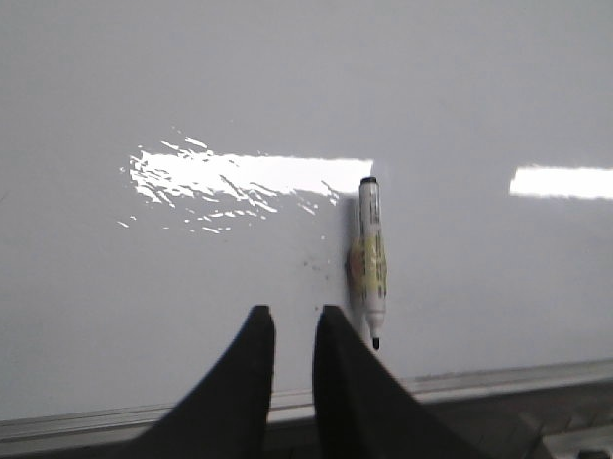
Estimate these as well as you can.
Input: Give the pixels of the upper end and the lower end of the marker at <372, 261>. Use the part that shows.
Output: <369, 177> and <376, 349>
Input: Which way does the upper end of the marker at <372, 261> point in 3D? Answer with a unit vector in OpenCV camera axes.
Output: x=0.00, y=-0.96, z=0.28
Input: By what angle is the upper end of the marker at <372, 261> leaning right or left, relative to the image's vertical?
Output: 3° left
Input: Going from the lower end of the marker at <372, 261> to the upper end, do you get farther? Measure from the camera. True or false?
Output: True
